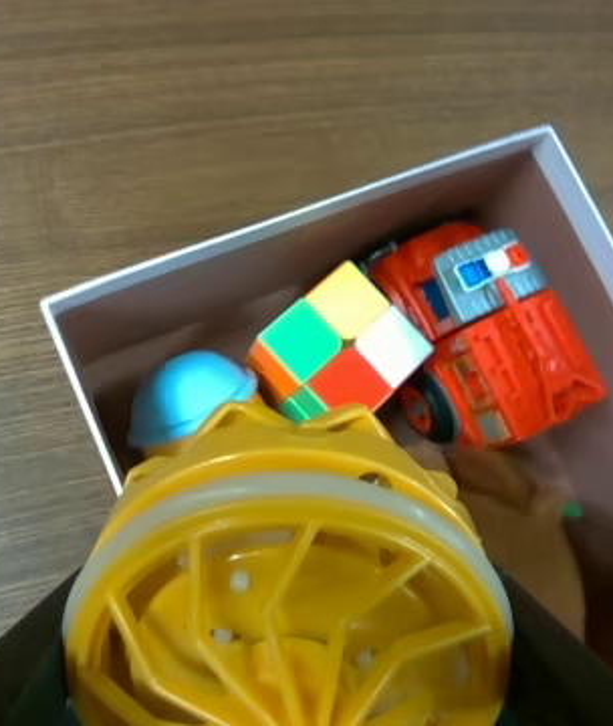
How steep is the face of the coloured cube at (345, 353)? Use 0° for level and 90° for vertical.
2°

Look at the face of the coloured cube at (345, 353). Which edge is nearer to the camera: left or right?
The left edge

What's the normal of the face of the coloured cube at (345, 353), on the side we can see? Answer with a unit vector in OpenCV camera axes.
x=0.22, y=-0.18, z=-0.96

